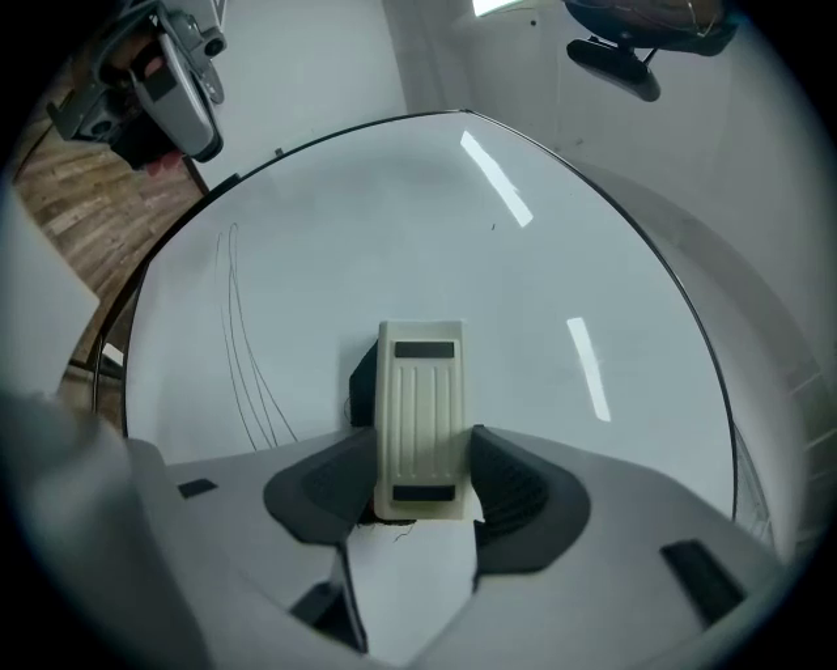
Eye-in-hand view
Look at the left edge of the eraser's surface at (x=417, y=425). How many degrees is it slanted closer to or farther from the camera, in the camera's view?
3° farther

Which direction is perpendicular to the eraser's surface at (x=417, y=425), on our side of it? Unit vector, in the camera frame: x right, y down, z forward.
[-0.05, -0.27, -0.96]

